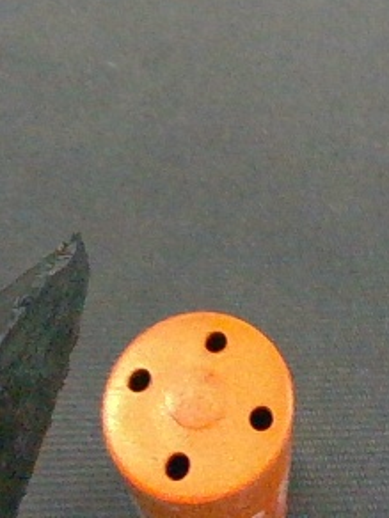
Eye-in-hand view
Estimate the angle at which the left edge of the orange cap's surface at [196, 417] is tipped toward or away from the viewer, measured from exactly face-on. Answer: 4° away from the viewer
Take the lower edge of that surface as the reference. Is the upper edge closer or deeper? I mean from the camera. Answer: Deeper
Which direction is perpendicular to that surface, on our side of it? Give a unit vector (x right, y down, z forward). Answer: [-0.06, -0.53, -0.85]
